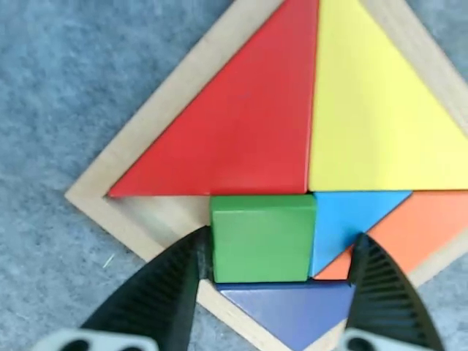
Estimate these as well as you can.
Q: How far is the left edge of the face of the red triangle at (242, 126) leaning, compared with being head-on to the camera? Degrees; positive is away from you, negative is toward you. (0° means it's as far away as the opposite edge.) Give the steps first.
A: Normal (right, down, forward): (-0.02, 0.35, -0.94)
Result: 0
